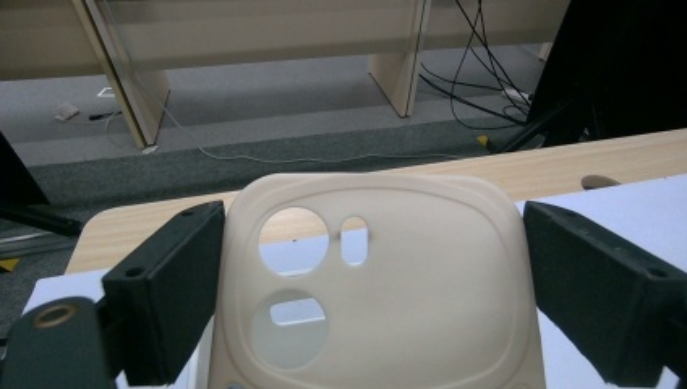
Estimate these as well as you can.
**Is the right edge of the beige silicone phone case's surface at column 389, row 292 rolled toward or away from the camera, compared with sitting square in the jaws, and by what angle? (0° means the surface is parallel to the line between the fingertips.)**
0 degrees

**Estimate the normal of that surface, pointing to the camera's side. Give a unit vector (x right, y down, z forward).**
[0.00, -0.12, -0.99]

